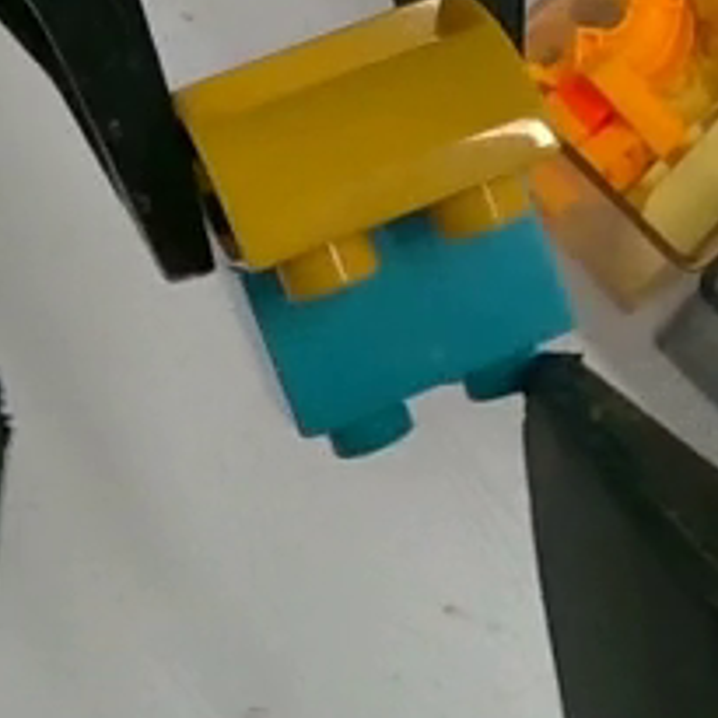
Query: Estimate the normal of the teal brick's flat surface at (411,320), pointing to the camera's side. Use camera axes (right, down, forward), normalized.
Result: (0.19, 0.36, -0.91)
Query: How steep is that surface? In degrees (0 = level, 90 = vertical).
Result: 34°
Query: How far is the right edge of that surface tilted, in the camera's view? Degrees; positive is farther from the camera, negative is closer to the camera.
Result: 14
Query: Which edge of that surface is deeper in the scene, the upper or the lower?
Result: Lower
